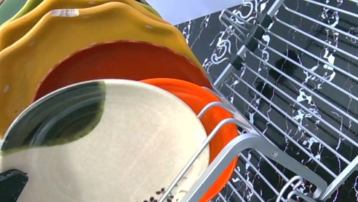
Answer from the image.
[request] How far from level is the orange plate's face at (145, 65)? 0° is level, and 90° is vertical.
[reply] 78°
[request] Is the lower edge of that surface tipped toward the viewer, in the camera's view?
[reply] nope
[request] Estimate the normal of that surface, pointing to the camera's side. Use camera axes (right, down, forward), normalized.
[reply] (0.20, 0.38, -0.90)
